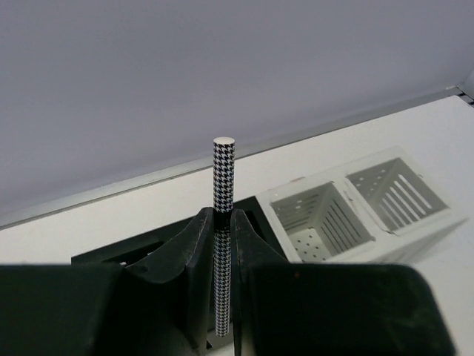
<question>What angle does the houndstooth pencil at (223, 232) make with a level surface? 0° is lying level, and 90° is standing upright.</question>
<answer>62°</answer>
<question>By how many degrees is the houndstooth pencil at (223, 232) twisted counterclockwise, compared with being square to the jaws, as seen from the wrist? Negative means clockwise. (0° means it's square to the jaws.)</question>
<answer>-2</answer>
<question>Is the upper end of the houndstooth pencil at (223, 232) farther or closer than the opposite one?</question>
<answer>closer</answer>
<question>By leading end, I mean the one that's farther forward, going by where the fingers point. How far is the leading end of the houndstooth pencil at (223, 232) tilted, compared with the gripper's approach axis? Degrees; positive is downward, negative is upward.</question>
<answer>-65</answer>
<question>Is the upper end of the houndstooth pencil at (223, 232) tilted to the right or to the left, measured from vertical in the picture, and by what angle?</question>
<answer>to the right by 1°</answer>
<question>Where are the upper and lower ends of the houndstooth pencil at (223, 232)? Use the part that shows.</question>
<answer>(224, 137) and (221, 336)</answer>
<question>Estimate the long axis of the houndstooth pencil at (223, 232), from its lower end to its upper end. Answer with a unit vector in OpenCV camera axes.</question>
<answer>[0.03, -0.91, -0.42]</answer>
